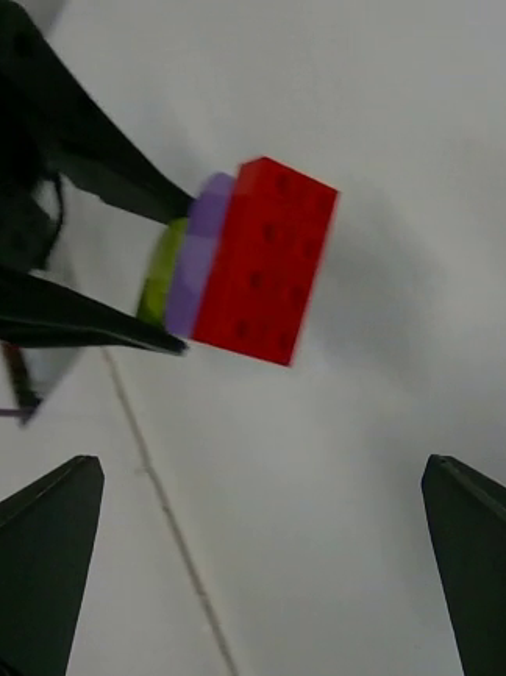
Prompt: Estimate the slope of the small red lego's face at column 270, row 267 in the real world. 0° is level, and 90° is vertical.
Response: 63 degrees.

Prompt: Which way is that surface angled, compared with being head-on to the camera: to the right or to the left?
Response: To the right.

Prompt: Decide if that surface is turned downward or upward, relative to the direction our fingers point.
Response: Upward.

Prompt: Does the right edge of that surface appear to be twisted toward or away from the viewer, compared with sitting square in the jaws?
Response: Away from the viewer.

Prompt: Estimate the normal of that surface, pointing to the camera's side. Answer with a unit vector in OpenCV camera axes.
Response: (0.33, 0.07, -0.94)

